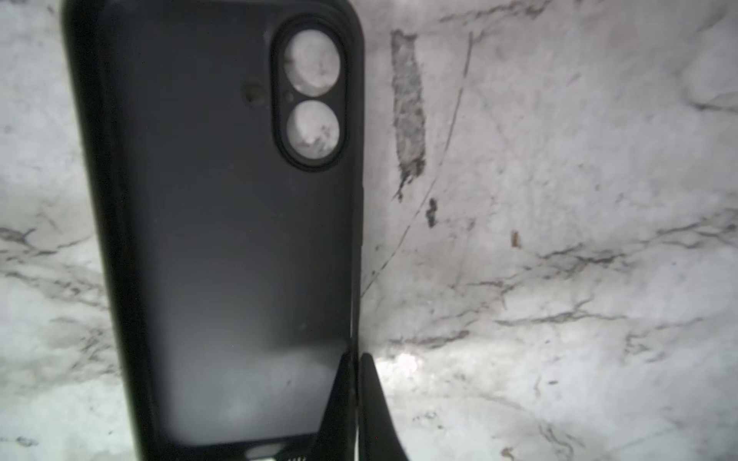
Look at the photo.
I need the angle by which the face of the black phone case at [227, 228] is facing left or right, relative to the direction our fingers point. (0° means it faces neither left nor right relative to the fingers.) left by 2 degrees
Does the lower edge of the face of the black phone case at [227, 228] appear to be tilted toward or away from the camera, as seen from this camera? away from the camera
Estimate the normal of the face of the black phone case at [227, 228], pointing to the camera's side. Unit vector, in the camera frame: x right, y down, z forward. [0.01, 0.27, -0.96]
